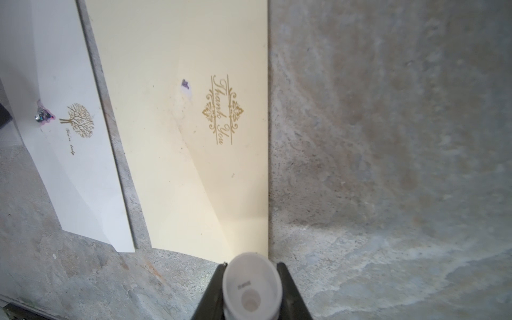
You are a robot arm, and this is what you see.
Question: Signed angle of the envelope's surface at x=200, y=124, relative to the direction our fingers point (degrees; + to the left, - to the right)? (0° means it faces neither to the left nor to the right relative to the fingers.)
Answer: 18

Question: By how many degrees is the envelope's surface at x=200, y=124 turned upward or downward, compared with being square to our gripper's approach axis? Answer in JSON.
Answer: {"direction": "up", "degrees": 7}

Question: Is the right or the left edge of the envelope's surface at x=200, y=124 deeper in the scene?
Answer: the left edge

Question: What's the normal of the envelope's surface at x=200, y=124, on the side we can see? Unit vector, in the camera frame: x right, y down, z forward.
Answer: [-0.26, 0.27, -0.93]

